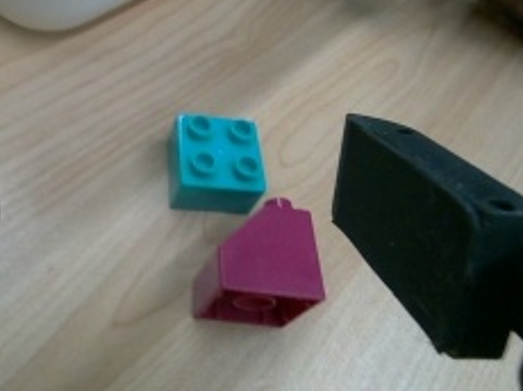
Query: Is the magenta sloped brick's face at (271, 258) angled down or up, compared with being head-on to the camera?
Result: up
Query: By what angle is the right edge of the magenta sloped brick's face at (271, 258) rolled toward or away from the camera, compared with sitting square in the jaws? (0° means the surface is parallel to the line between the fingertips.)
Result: 8° away from the camera
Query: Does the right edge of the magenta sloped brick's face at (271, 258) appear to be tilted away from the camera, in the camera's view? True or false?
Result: true
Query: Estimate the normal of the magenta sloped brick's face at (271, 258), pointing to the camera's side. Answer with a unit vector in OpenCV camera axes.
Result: x=0.36, y=-0.49, z=-0.80
